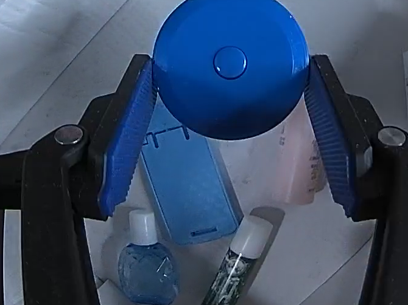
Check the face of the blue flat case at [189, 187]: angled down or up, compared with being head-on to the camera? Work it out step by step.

Normal (right, down, forward): [-0.16, 0.13, -0.98]
Result: down

